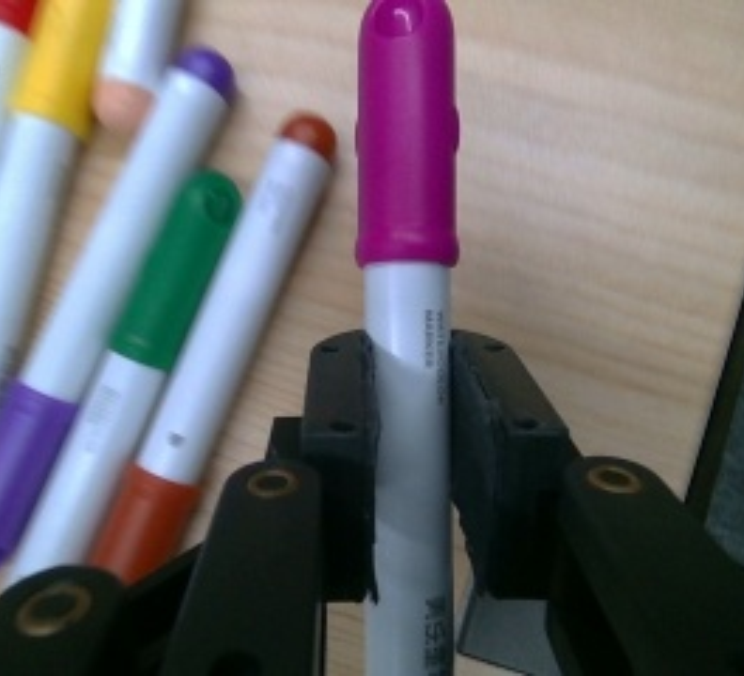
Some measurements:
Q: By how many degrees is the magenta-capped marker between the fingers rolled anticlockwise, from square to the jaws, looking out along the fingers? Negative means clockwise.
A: -1
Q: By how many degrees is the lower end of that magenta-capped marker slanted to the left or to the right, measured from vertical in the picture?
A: 1° to the left
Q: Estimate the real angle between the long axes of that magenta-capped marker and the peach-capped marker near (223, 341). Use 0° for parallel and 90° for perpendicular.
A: 21°
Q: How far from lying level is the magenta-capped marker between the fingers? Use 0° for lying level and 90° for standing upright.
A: 6°
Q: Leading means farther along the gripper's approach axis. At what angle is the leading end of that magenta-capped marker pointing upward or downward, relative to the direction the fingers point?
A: 73° upward
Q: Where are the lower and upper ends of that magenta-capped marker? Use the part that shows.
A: (408, 266) and (414, 0)
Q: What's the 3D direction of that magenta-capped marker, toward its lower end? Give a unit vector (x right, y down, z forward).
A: x=-0.02, y=1.00, z=0.02
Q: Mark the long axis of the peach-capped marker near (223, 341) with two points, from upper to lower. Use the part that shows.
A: (316, 116) and (124, 581)
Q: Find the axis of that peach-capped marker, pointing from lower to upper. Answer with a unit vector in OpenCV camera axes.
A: x=0.36, y=-0.93, z=0.09
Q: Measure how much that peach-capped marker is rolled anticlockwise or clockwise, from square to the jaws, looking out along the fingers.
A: 23° clockwise
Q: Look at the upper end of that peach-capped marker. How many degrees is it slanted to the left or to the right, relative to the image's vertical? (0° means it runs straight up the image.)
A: 23° to the right
